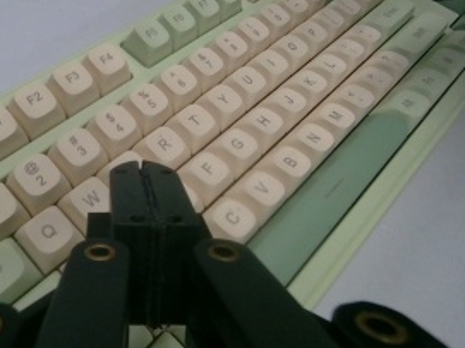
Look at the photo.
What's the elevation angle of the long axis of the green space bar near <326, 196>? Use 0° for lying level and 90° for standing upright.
0°
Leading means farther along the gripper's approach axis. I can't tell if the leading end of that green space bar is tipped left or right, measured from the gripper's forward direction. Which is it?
right
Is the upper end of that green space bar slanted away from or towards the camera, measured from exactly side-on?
away from the camera
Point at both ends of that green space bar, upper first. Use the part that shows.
<396, 113> and <264, 268>
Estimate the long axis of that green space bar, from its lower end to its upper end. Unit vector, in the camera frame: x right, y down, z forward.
(0.56, -0.56, 0.61)
